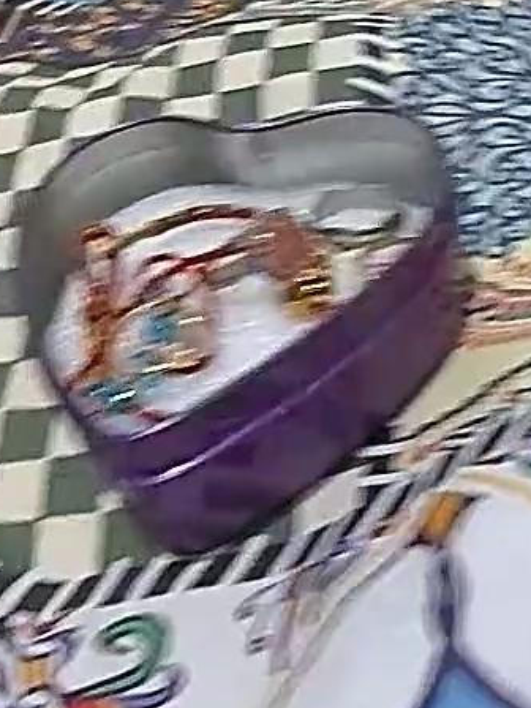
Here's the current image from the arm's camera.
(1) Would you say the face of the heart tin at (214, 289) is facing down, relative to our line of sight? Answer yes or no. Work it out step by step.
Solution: Normal (right, down, forward): [-0.22, -0.65, -0.73]
Result: No
